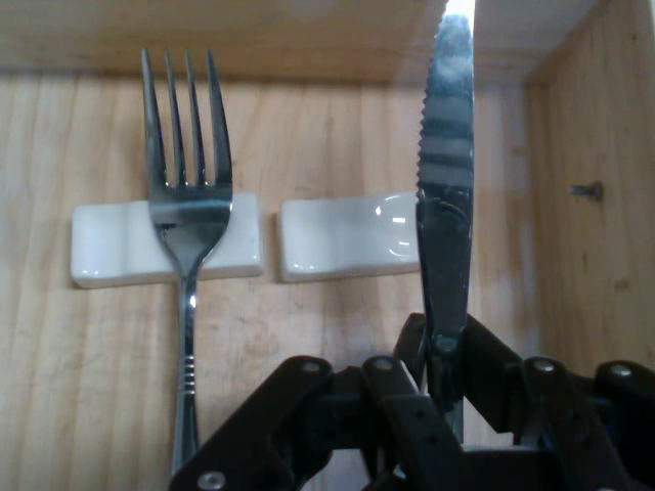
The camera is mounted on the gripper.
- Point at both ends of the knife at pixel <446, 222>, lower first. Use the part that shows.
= <442, 438> and <451, 0>
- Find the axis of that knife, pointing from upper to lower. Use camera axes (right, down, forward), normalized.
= [-0.02, 1.00, 0.01]
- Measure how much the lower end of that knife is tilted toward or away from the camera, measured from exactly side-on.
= toward by 2 degrees
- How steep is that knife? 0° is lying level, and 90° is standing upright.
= 16 degrees
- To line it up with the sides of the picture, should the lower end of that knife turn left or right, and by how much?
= turn it right by 1 degree
